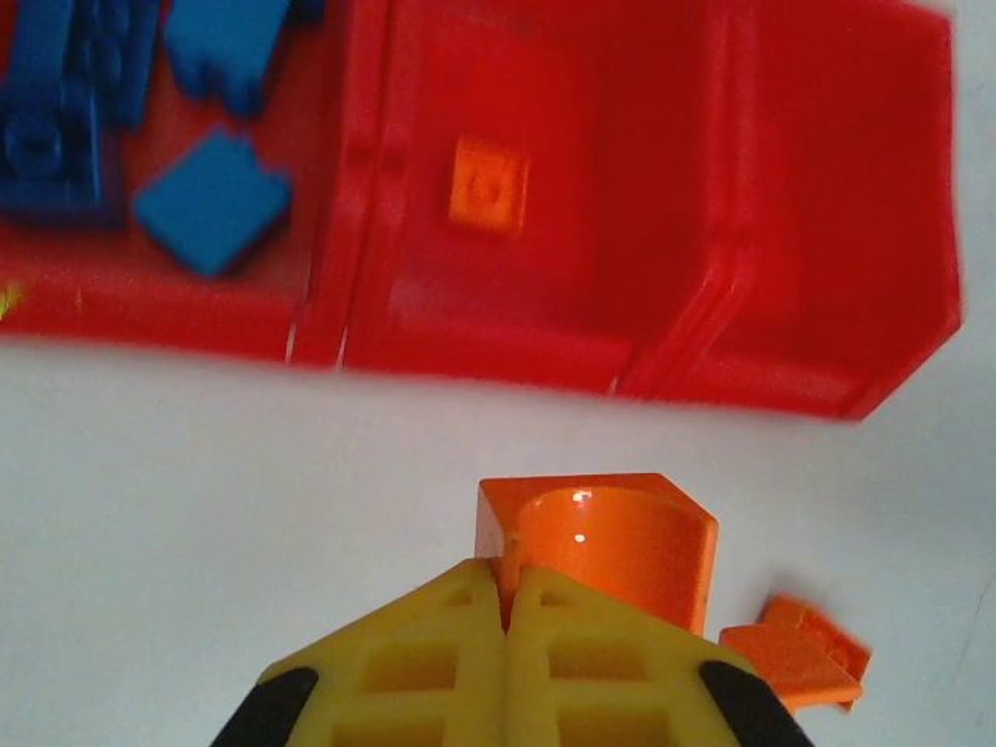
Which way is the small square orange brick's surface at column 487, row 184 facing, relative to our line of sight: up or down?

Up.

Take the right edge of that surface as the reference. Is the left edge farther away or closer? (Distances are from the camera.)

Closer.

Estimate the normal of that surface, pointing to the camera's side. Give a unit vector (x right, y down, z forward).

[0.32, -0.12, -0.94]

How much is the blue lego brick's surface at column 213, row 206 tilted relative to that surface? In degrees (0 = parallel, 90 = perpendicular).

5 degrees.

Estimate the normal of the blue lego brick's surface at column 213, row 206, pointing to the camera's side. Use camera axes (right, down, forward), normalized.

[0.37, -0.07, -0.93]

